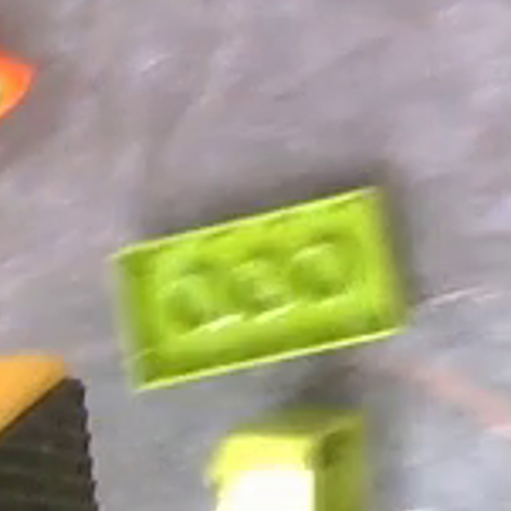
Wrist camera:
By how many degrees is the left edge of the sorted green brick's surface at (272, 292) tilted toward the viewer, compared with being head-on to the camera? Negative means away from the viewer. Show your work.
Normal (right, down, forward): [-0.44, 0.00, -0.90]
Result: -25
